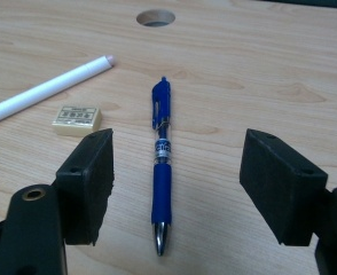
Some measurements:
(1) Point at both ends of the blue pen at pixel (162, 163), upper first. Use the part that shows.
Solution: (161, 77) and (162, 255)
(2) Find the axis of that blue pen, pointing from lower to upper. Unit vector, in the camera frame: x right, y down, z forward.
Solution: x=-0.02, y=-0.78, z=0.63
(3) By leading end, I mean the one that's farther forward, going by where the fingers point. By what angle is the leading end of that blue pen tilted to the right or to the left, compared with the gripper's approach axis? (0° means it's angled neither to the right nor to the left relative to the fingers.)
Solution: 1 deg right
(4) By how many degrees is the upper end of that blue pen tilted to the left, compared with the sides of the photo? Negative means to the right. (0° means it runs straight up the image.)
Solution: 0
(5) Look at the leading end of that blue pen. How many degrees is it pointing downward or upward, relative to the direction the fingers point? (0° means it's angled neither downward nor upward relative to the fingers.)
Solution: 33 deg up
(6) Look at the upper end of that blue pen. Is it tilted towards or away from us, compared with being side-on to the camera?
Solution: Away
